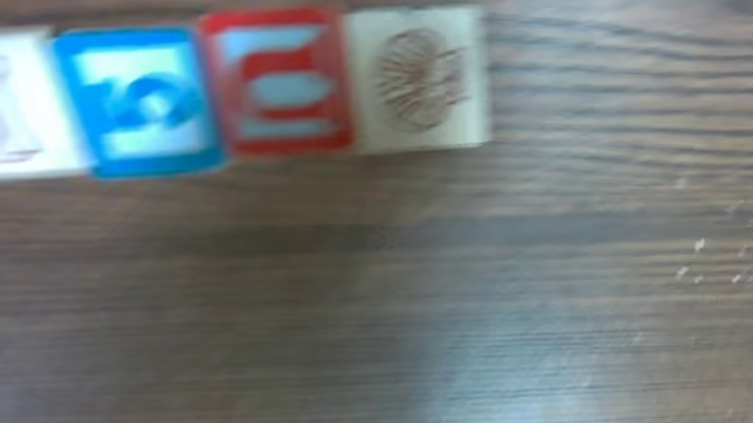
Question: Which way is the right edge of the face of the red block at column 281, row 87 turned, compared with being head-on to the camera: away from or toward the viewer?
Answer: toward

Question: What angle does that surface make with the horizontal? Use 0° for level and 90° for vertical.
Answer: 0 deg

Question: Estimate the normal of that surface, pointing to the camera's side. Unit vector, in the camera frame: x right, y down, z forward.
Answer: (-0.13, 0.25, -0.96)

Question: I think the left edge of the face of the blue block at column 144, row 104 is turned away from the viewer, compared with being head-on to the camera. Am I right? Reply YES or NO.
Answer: YES

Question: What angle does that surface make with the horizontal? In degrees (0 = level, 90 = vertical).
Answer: 0 deg

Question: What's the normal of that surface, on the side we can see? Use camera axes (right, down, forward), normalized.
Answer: (-0.12, 0.26, -0.96)

